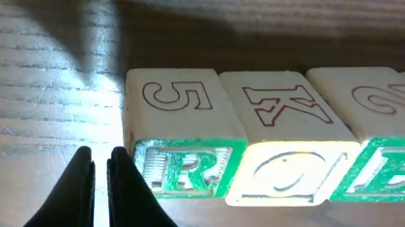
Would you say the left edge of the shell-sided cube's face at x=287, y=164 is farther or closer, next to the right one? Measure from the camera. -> Closer.
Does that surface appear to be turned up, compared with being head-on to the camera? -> No.
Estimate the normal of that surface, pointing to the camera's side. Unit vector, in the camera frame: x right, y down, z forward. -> [0.25, 0.71, -0.66]
